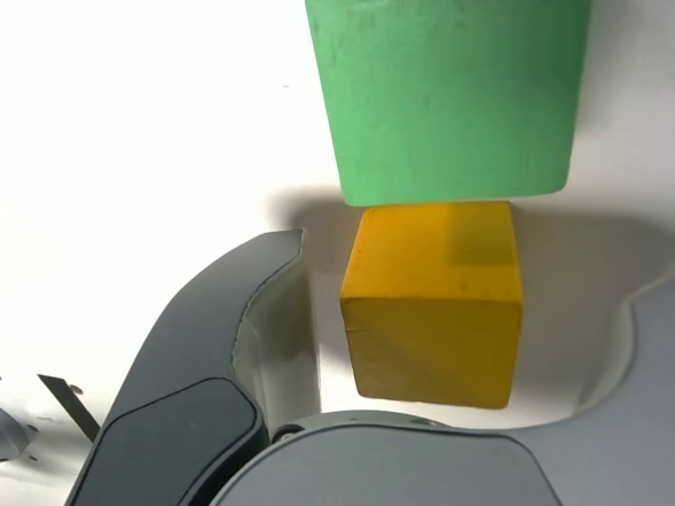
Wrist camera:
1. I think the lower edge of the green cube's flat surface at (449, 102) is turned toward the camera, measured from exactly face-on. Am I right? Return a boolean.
False
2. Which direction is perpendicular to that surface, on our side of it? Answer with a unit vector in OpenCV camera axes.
x=-0.19, y=0.60, z=-0.78
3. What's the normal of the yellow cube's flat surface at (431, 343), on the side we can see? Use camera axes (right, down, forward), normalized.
x=-0.21, y=0.52, z=-0.83
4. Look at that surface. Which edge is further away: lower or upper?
The lower edge
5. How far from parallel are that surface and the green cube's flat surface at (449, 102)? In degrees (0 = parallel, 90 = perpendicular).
6°
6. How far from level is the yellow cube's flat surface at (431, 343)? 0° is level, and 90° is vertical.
6°
